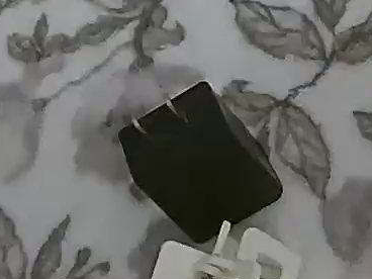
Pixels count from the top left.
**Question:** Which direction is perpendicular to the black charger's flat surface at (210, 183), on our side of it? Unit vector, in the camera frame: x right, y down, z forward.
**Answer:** x=0.29, y=0.66, z=-0.69

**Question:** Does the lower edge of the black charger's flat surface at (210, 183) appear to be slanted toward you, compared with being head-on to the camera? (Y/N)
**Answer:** N

